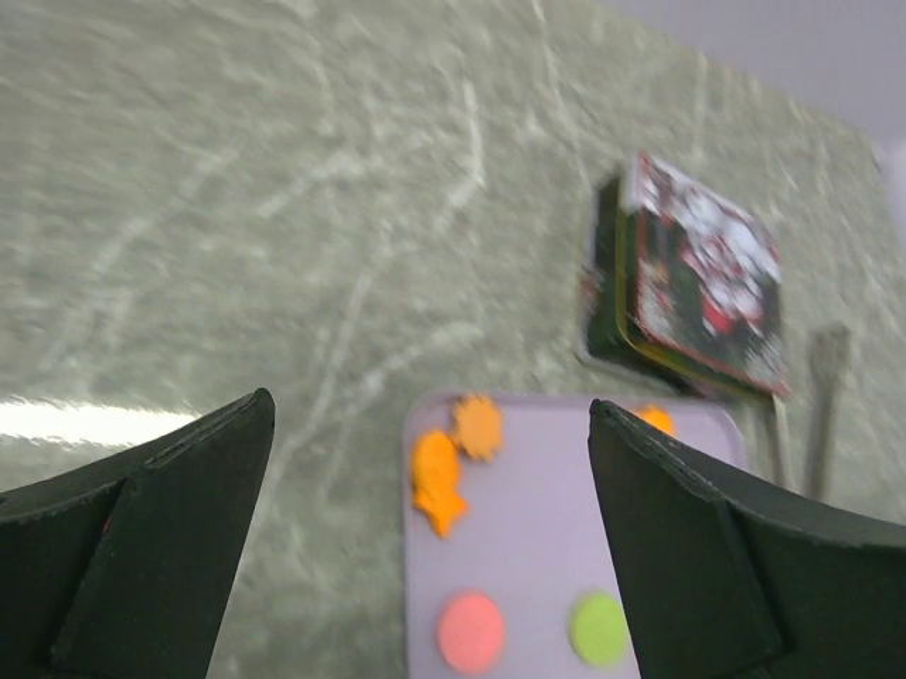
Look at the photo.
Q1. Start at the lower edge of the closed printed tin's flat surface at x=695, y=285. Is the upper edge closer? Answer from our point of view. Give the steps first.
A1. Normal (right, down, forward): (0.46, -0.29, -0.84)
Result: no

